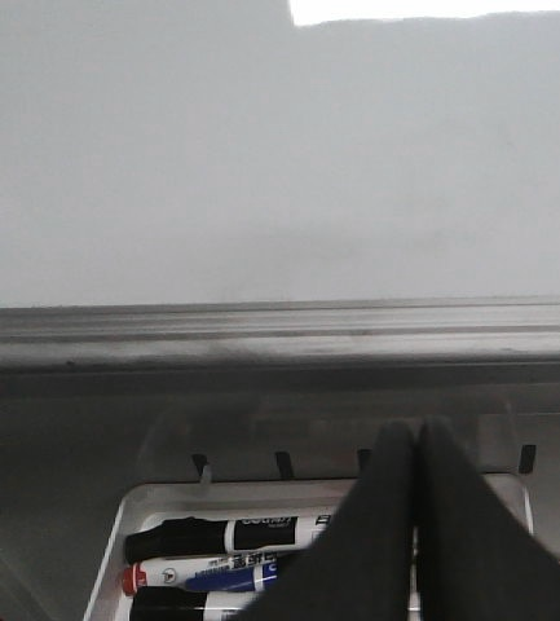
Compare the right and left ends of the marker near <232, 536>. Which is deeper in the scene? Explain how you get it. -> Ends: right <330, 531>; left <124, 542>
Axis, left to right (right, down, forward): (0.97, -0.05, -0.24)
Result: the left end
